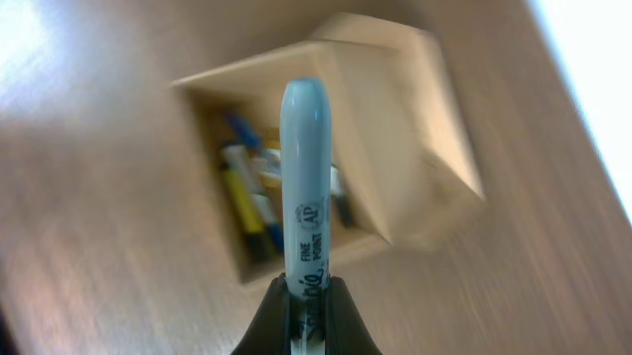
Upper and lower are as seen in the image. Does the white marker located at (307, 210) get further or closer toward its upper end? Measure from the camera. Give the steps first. Ends: upper (306, 79); lower (308, 353)
Axis, lower to upper (right, down, forward): [0.00, -0.95, -0.30]
Result: Closer.
